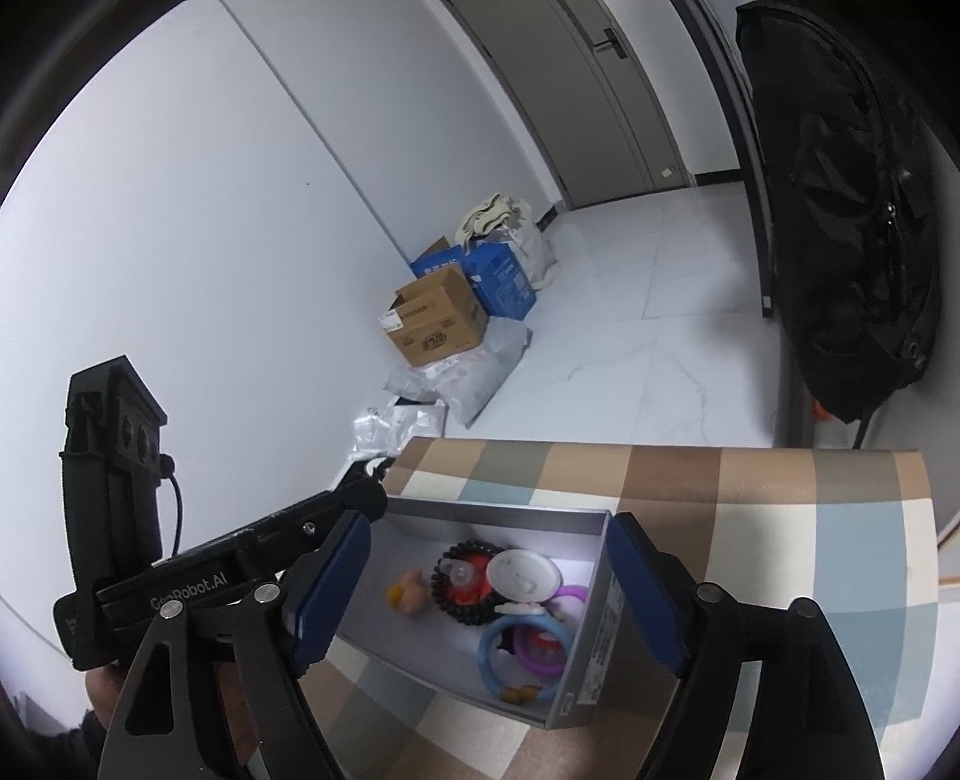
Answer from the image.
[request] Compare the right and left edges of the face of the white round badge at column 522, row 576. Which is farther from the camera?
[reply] right
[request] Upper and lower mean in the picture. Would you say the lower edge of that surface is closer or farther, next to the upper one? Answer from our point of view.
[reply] closer
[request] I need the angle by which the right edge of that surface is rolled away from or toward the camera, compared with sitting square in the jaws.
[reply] away by 9°
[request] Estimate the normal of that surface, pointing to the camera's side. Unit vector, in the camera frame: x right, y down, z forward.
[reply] x=0.15, y=-0.93, z=-0.33
